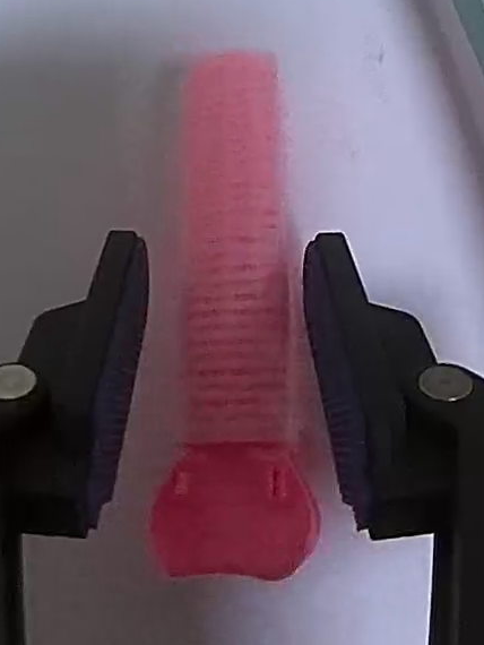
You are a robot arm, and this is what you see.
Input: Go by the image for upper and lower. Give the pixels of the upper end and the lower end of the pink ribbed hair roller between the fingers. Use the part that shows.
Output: (232, 51) and (239, 581)
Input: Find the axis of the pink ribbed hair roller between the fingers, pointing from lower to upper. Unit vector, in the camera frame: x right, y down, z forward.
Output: (-0.02, -0.97, 0.26)
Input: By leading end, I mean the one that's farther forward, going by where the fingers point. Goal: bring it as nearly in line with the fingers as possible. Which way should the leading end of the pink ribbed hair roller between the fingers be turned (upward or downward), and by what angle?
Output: turn it downward by 39°
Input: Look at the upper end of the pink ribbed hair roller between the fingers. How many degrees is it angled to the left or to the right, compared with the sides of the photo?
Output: to the left by 1°
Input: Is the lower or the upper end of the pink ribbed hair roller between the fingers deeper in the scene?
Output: the upper end
